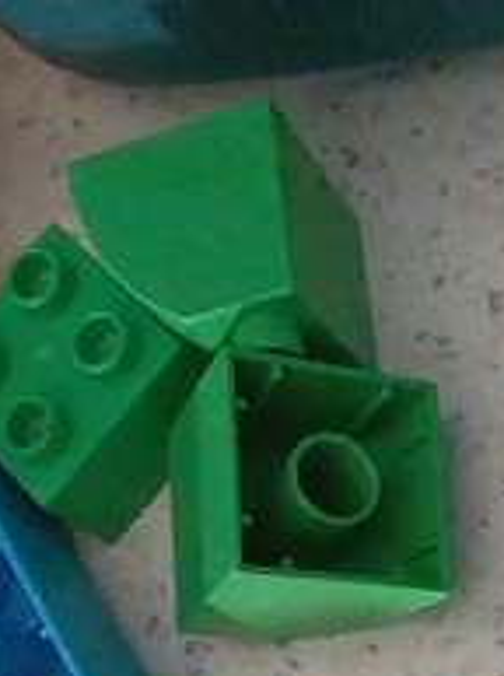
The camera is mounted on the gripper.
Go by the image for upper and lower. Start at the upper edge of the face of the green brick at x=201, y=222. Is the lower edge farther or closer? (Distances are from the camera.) Closer.
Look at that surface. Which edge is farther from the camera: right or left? The left edge.
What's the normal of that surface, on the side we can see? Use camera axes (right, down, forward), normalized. (-0.43, -0.38, -0.82)
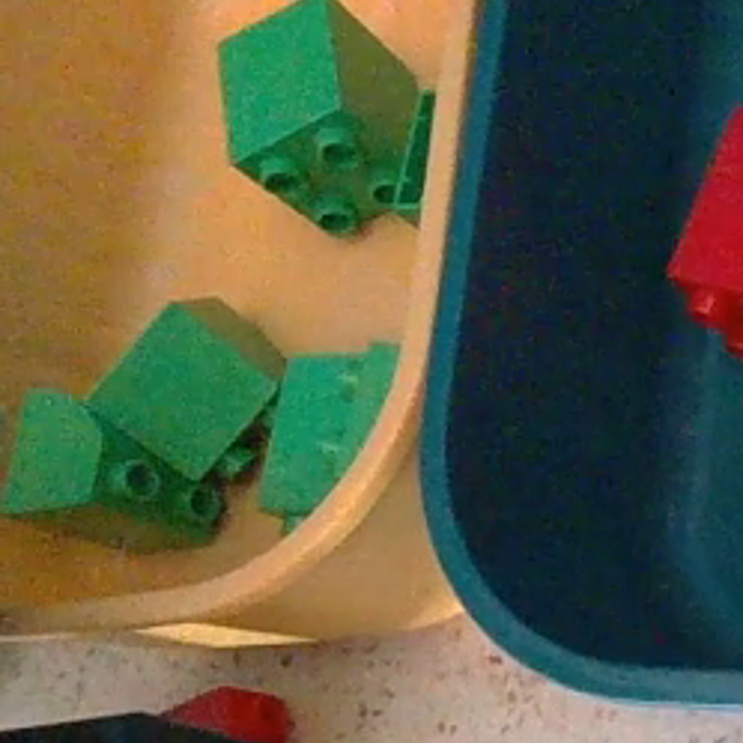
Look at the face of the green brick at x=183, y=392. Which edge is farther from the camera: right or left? The left edge.
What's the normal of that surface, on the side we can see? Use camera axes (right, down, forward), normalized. (-0.18, 0.02, -0.98)
